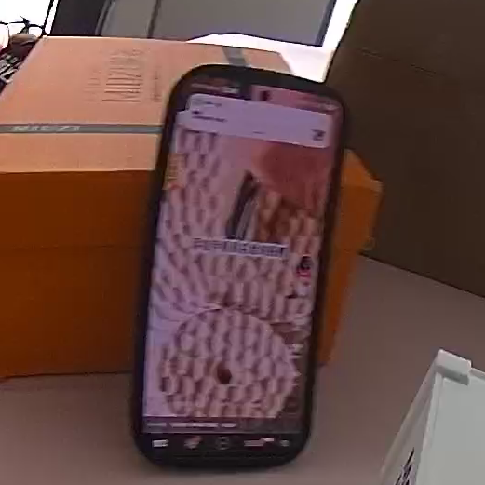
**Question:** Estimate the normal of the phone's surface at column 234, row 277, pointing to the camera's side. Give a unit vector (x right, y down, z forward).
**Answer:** [0.20, 0.00, -0.98]

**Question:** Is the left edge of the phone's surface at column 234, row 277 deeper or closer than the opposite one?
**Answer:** Closer.

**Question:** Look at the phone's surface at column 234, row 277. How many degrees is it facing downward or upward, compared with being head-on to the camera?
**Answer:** 3 deg down.

